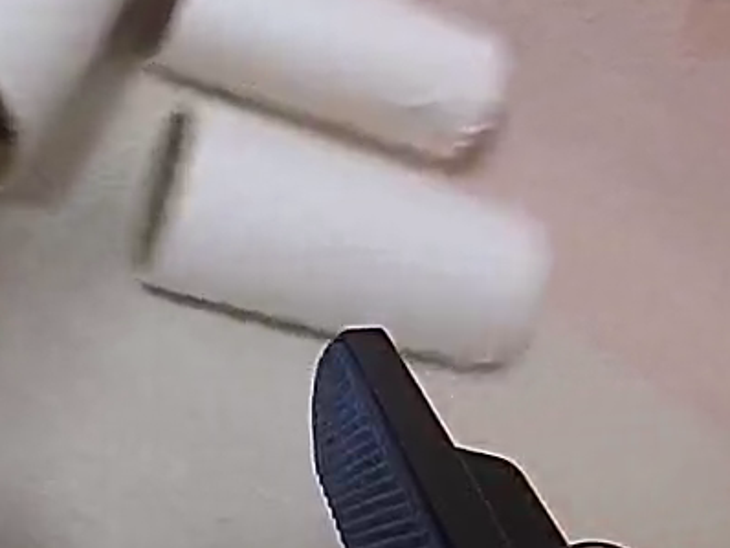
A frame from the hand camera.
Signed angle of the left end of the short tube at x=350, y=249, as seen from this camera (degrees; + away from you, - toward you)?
-23
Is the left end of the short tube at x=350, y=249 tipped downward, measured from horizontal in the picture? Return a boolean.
false
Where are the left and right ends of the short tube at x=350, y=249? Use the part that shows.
x=160, y=187 and x=540, y=309
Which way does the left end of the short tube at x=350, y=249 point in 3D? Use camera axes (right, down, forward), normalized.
(-0.87, -0.28, -0.40)
